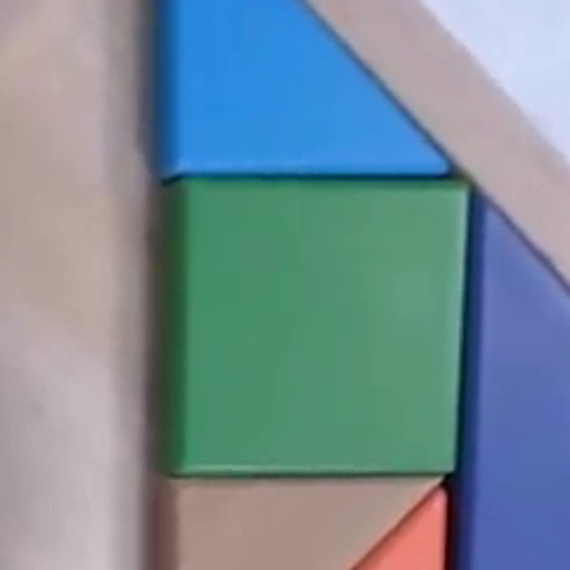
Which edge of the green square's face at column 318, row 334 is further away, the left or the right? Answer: The right edge
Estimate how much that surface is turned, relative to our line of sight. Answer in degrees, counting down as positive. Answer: -3
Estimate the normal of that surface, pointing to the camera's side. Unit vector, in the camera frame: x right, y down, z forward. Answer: x=0.28, y=-0.09, z=-0.95
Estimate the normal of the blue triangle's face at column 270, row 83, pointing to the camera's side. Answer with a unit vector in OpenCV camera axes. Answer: x=0.29, y=-0.12, z=-0.95
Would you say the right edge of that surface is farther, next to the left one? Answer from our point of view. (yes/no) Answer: Yes
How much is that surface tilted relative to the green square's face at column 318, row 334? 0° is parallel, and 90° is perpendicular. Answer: 2 deg
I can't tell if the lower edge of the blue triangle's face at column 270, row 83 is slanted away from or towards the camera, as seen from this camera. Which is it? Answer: Towards the camera
